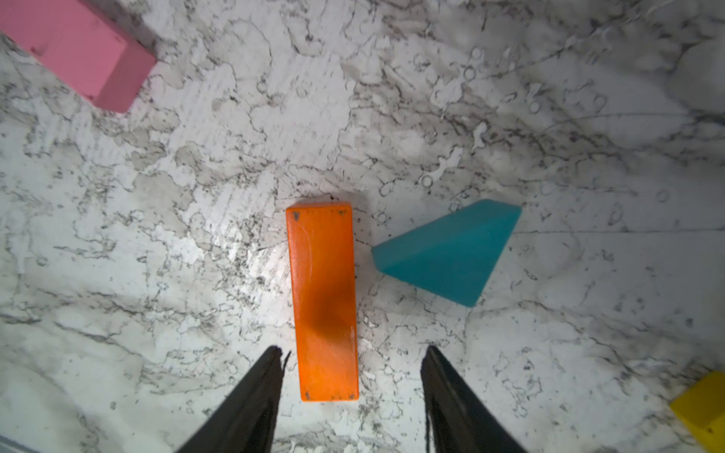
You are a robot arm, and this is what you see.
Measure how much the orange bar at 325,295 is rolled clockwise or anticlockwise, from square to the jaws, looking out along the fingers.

3 degrees anticlockwise

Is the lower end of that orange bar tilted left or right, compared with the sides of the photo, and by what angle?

4 degrees right

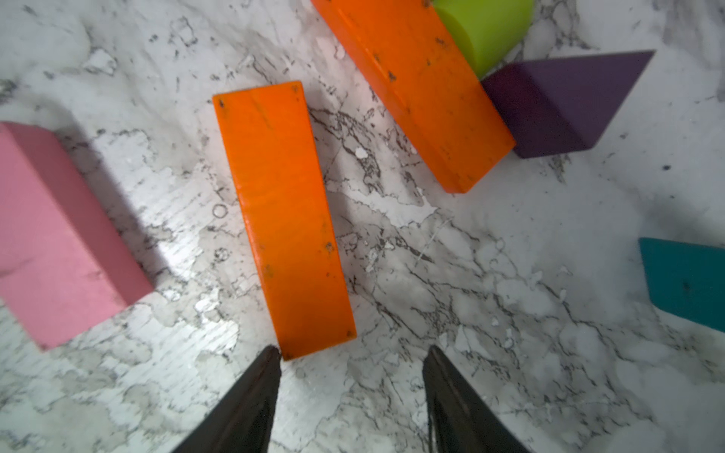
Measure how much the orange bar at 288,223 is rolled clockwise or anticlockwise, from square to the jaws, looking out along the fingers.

14 degrees anticlockwise

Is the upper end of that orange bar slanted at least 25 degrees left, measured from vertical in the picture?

no

